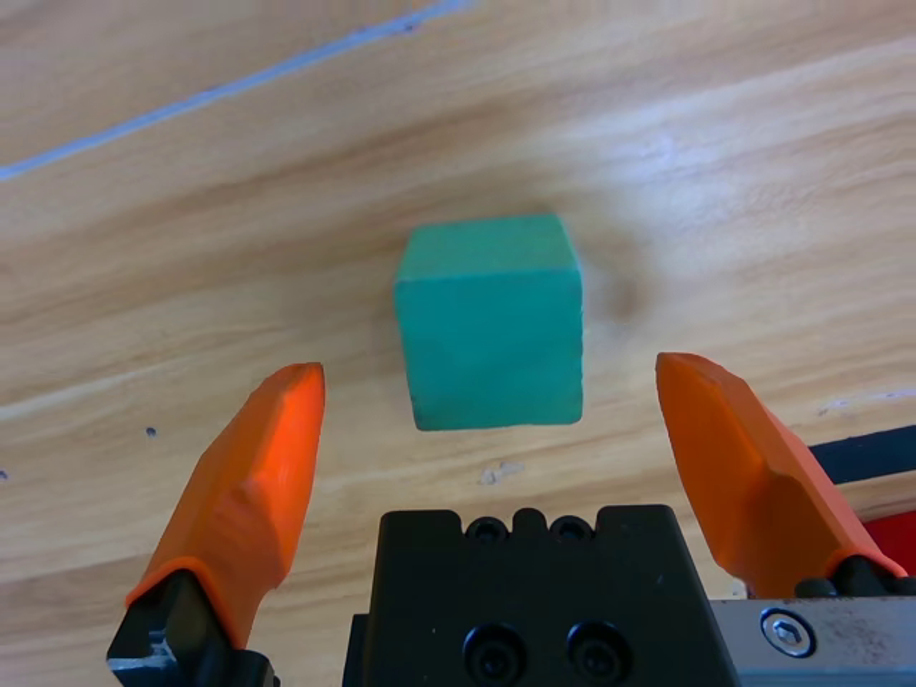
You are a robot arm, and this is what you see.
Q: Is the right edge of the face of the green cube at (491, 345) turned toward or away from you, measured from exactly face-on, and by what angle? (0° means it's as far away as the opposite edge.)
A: 0 degrees.
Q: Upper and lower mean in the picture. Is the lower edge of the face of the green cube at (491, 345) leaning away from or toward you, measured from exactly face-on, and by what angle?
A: 27 degrees away from me.
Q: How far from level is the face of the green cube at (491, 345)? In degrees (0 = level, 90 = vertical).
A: 1 degree.
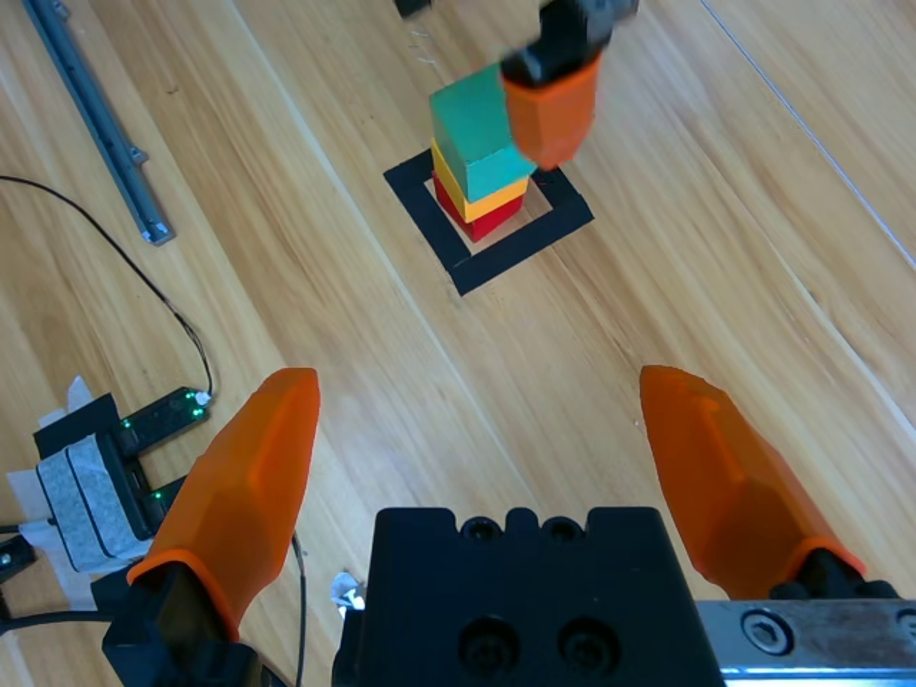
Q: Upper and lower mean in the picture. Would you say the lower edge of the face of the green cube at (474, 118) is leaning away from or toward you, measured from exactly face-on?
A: Toward me.
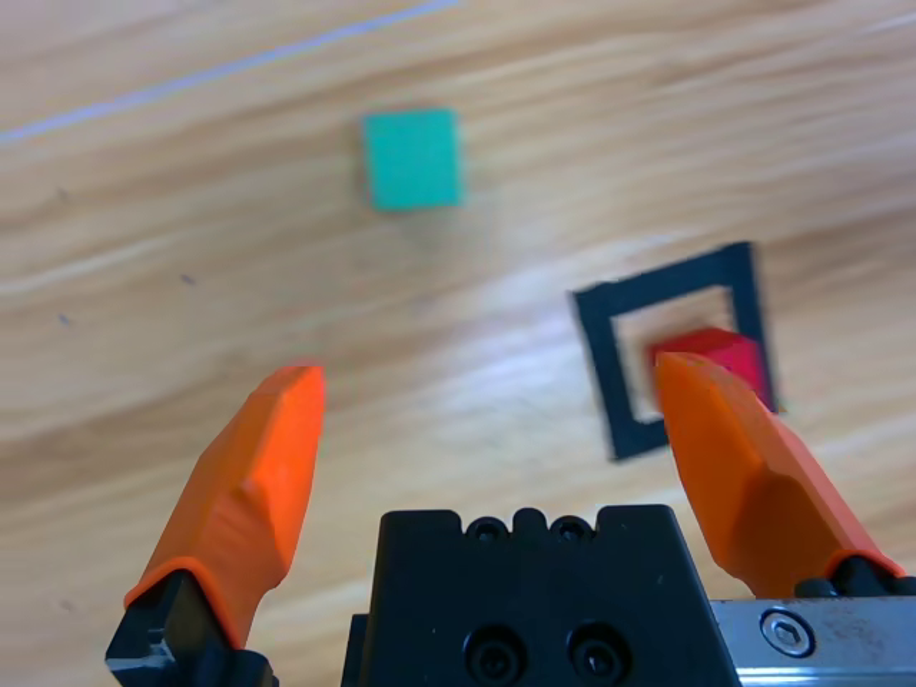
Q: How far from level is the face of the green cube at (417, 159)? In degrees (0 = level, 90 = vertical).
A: 2 degrees.
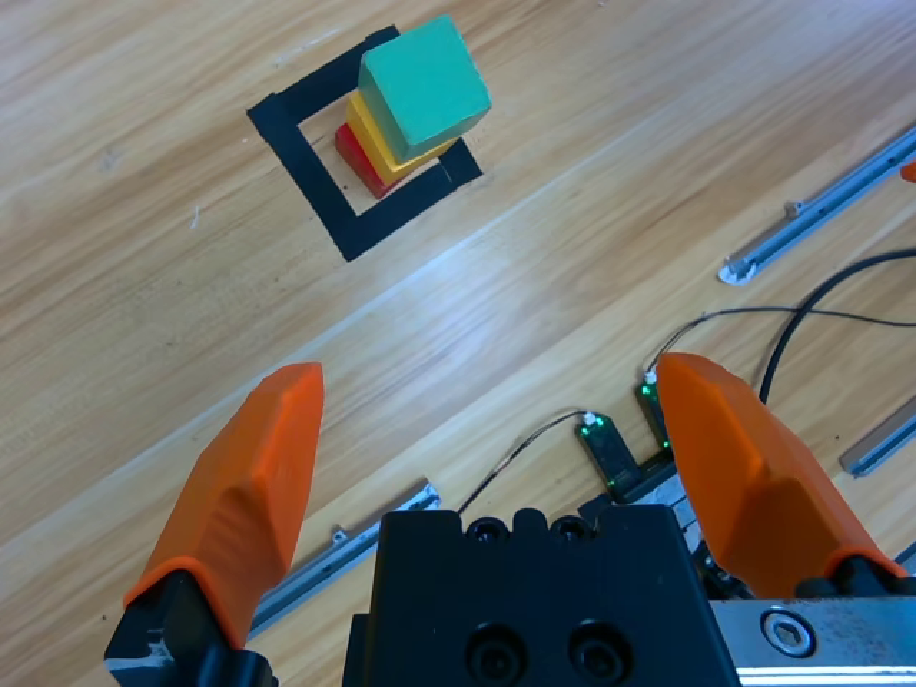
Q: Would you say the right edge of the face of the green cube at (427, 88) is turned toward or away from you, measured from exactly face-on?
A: Away from me.
